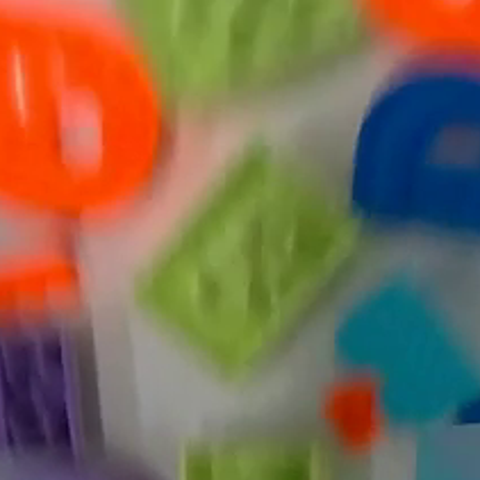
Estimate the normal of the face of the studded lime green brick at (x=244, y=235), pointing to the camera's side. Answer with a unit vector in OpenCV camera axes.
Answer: (-0.28, -0.14, -0.95)
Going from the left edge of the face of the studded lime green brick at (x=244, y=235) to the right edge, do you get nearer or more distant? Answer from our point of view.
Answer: nearer
